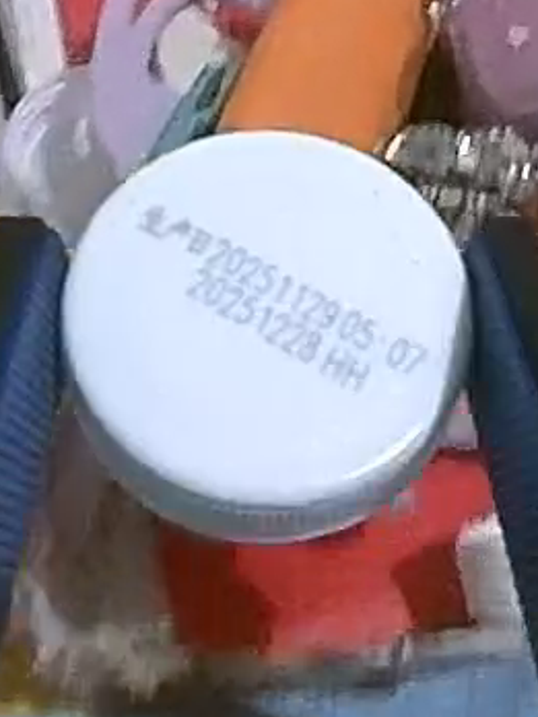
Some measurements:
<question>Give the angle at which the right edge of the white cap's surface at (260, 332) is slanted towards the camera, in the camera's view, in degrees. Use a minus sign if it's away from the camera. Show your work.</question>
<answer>Normal (right, down, forward): [0.04, -0.32, -0.95]
Result: -2</answer>
